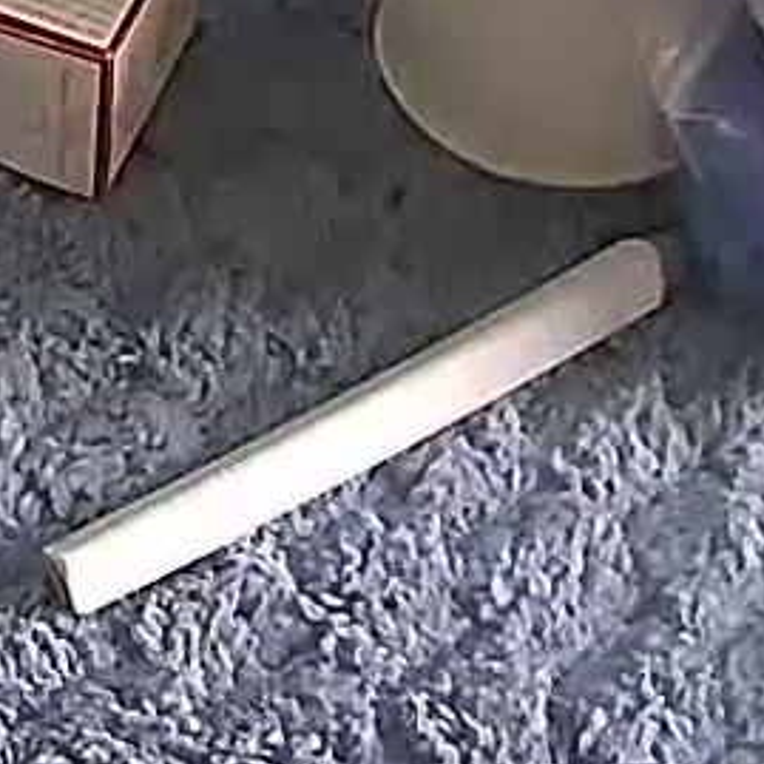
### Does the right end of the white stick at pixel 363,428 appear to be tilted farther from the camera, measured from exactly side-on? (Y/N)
Y

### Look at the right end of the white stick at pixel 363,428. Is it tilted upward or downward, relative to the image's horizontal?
Up

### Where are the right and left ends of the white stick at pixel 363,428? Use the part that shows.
665,261 and 56,588

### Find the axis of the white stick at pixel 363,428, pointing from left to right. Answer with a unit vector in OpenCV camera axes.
(0.81, -0.42, 0.40)

